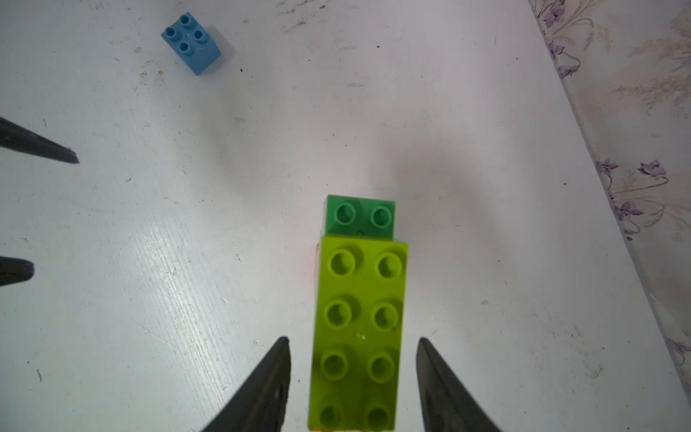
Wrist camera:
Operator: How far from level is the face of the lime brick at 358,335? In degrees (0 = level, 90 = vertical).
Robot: 3°
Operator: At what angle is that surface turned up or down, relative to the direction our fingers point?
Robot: 28° up
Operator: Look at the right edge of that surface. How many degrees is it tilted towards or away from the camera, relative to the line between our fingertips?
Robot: 4° away
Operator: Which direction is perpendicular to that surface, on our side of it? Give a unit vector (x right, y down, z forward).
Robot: x=0.06, y=-0.02, z=-1.00
